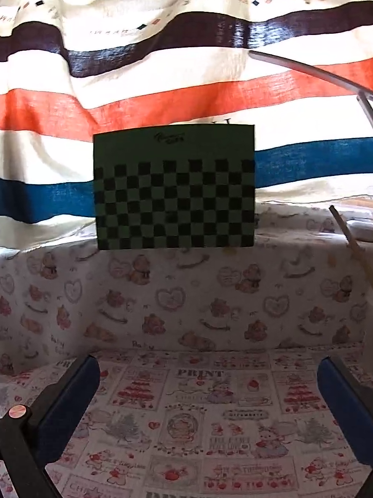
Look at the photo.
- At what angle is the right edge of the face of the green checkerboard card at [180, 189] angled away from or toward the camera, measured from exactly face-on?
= Toward by 5 deg.
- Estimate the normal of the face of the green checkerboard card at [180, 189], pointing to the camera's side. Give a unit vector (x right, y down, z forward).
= x=-0.06, y=0.24, z=-0.97
